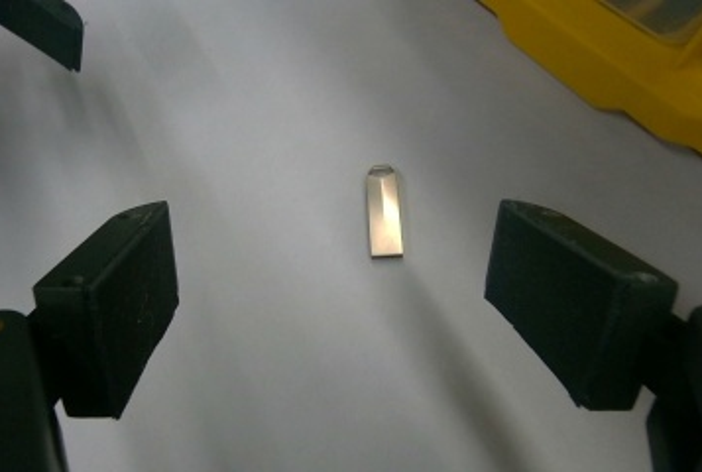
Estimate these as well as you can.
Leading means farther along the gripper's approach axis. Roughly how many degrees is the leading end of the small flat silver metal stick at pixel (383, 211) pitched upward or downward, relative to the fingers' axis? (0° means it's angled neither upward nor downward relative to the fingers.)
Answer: upward by 52°
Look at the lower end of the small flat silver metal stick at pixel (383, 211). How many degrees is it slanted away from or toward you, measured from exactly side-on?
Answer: toward me by 24°
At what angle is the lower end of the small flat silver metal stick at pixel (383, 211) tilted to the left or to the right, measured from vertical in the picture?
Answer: to the right by 3°
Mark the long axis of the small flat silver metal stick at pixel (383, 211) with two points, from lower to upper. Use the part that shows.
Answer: (386, 257) and (381, 165)
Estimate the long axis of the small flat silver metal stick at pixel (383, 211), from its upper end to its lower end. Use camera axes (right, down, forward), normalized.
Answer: (0.03, 0.94, -0.35)
